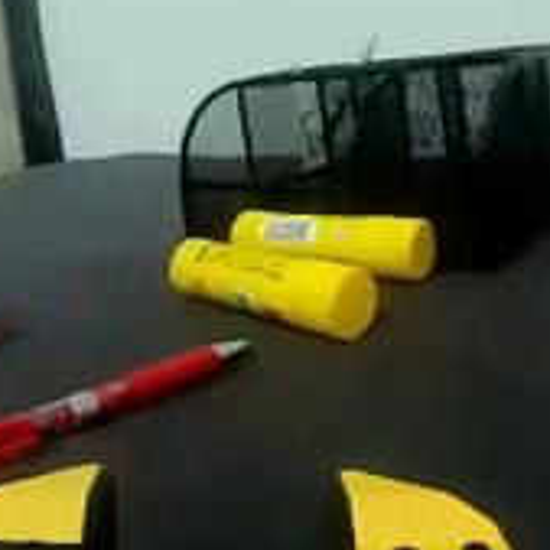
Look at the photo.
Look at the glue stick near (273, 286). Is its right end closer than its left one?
Yes.
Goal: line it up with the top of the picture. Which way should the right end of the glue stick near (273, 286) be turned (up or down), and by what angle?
Turn it 13 degrees up.
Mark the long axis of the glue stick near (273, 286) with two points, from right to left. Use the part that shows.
(375, 310) and (170, 261)
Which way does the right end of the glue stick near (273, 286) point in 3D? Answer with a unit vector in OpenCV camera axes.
[0.69, 0.15, -0.71]
